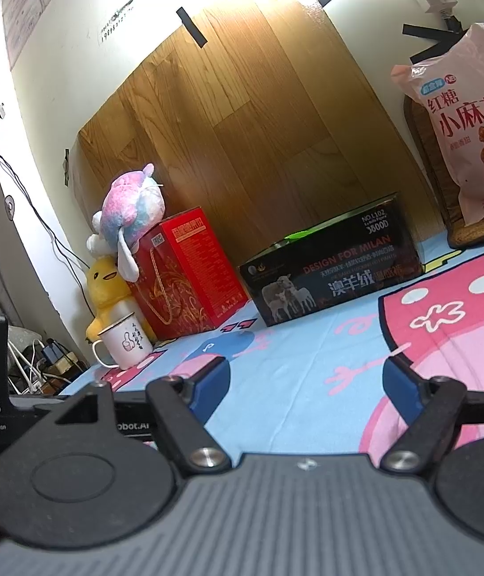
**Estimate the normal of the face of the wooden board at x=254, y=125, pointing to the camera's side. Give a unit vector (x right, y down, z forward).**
[-0.49, 0.44, -0.75]

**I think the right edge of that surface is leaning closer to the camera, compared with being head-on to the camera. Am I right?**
yes

